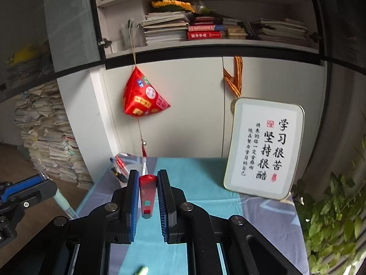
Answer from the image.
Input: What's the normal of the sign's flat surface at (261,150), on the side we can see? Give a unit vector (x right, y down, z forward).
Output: x=-0.39, y=0.06, z=-0.92
